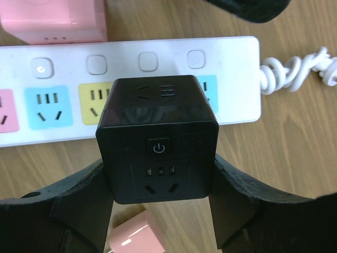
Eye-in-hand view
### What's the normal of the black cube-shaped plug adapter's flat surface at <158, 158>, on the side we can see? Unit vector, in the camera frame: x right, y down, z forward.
(0.08, 0.58, -0.81)

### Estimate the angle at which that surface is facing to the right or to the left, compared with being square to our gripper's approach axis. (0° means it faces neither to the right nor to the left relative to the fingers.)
Right by 5 degrees.

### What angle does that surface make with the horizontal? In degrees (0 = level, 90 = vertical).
29 degrees.

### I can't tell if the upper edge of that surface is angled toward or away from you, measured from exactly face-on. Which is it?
Toward.

